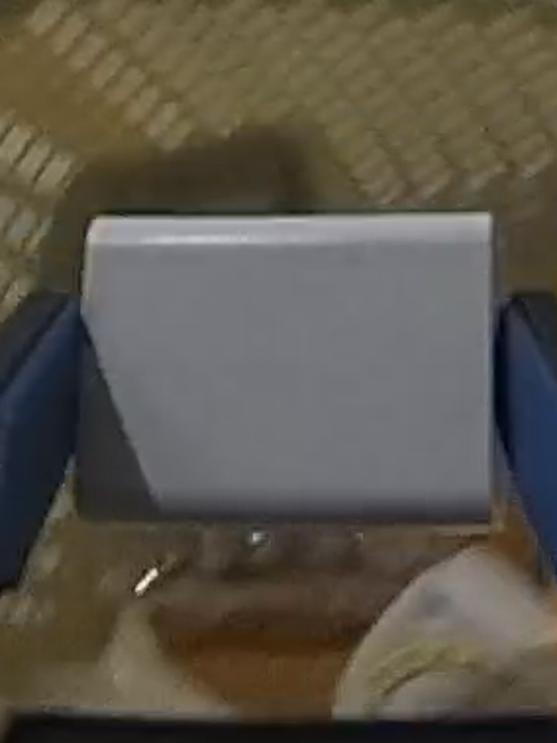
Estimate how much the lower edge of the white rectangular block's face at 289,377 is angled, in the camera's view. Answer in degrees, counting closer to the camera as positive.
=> 7
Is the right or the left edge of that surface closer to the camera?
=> right
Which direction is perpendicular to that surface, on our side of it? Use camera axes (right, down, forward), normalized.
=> [-0.17, -0.12, -0.98]
